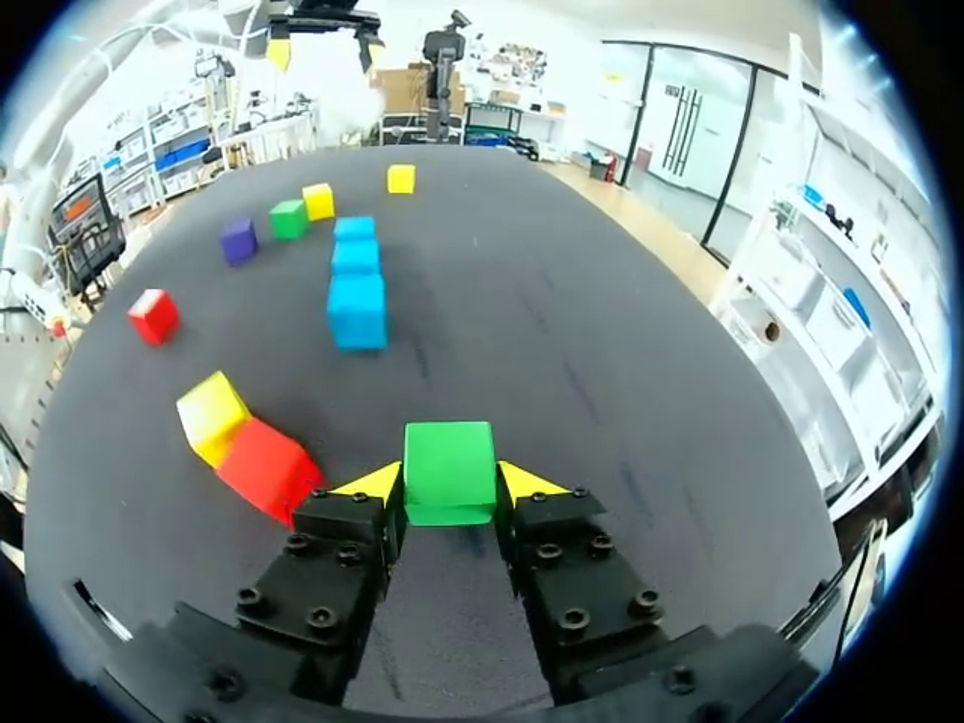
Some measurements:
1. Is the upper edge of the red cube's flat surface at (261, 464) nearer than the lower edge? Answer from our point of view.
no
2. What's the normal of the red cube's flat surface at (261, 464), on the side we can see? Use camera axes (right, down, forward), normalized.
x=0.16, y=-0.64, z=-0.75
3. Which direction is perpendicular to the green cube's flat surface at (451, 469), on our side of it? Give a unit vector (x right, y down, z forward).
x=0.08, y=-0.68, z=-0.73
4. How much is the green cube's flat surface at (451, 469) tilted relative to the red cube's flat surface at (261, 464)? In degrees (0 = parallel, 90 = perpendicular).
5°
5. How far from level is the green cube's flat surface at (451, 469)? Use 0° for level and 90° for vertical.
4°
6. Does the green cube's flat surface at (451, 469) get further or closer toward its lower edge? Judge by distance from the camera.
closer
